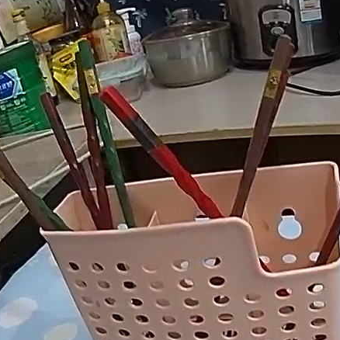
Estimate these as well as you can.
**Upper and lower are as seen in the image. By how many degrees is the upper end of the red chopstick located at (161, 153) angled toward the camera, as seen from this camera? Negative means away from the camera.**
23

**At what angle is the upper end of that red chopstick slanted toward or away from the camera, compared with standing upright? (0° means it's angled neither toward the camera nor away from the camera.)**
4° toward the camera

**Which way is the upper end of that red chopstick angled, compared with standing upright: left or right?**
left

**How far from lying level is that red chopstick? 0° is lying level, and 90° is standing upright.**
65°

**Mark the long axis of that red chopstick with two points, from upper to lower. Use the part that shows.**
(102, 88) and (219, 219)

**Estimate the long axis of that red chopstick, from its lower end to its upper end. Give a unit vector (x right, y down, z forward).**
x=-0.61, y=-0.68, z=-0.41

